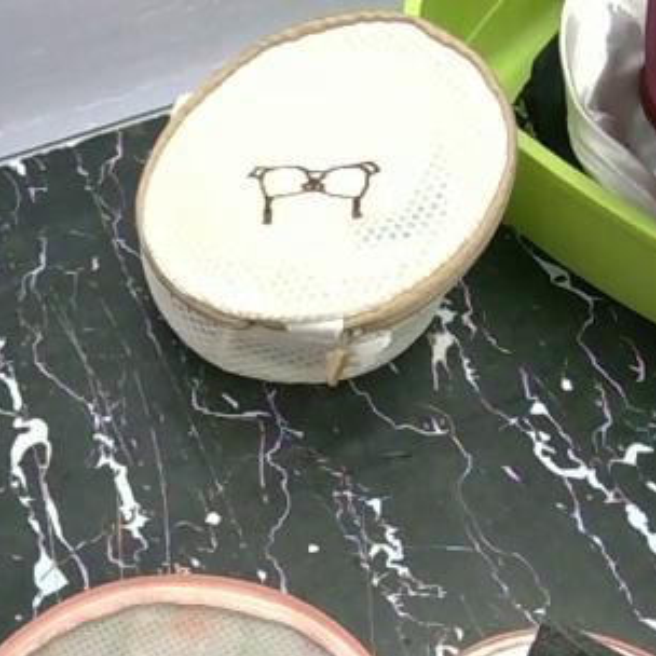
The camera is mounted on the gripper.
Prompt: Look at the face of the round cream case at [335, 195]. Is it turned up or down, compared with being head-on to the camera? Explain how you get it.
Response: Normal (right, down, forward): [-0.12, -0.56, -0.82]
Result: Up

